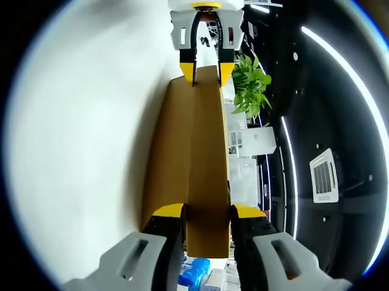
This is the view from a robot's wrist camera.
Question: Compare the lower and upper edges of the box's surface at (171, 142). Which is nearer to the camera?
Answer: the lower edge

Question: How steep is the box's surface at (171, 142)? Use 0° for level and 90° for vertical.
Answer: 83°

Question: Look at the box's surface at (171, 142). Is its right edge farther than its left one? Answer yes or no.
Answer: no

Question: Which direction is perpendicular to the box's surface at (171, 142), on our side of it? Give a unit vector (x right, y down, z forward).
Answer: (-0.49, -0.42, -0.77)

